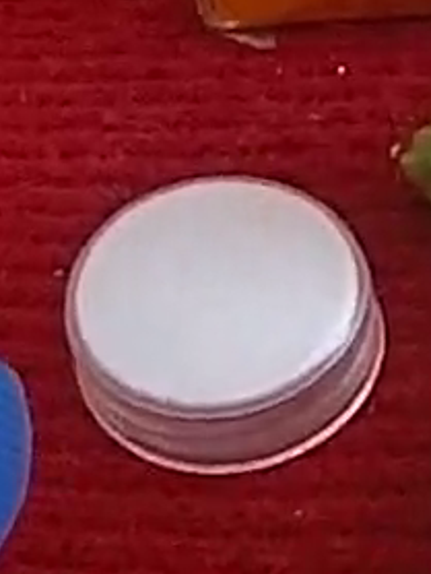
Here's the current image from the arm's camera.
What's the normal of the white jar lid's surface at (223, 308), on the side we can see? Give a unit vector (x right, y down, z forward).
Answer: x=-0.13, y=-0.62, z=-0.77
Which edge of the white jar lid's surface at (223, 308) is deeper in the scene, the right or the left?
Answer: Left
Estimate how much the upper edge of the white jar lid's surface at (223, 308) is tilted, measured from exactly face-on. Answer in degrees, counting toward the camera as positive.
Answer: -38
